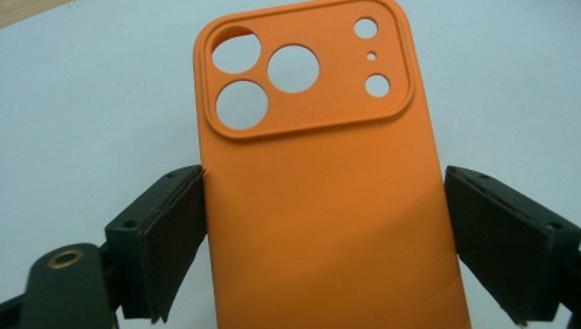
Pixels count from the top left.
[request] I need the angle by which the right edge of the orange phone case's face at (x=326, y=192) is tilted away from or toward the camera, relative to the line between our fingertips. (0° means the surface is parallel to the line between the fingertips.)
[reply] 3 deg toward.
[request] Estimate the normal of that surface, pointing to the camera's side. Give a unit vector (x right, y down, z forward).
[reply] (-0.06, -0.09, -0.99)
